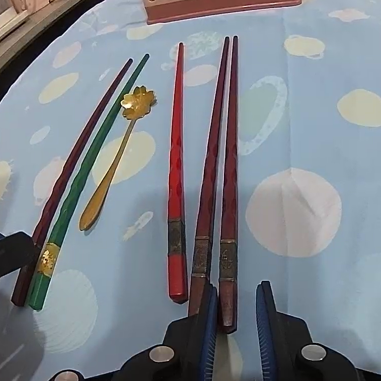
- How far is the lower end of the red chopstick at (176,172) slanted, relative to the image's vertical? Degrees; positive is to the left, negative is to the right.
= 1
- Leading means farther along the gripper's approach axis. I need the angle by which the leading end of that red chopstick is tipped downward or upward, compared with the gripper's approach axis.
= up by 41 degrees
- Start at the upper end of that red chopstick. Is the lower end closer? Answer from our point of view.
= yep
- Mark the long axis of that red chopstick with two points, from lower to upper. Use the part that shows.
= (178,303) and (181,42)
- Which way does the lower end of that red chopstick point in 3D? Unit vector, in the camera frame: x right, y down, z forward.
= (0.03, 0.77, -0.63)
